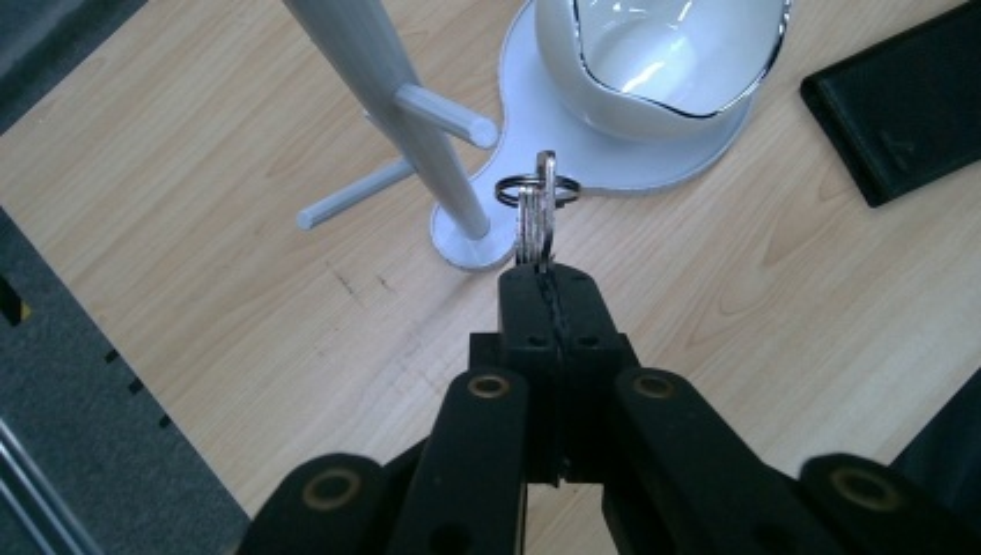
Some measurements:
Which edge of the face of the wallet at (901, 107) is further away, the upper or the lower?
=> Upper.
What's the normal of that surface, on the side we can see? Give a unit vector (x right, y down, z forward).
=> x=-0.09, y=-0.15, z=-0.98
